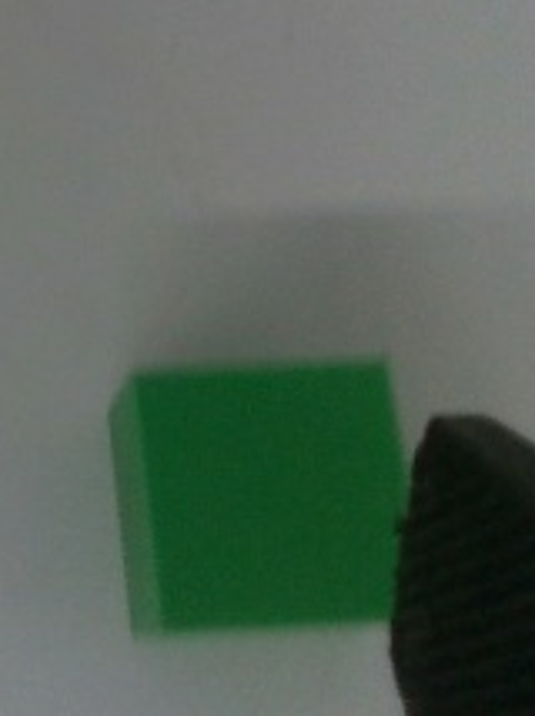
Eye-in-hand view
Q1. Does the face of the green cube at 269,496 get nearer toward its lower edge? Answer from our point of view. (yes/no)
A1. Yes

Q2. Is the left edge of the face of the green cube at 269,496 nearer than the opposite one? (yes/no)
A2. Yes

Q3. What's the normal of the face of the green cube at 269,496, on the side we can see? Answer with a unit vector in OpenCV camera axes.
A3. [0.15, -0.24, -0.96]

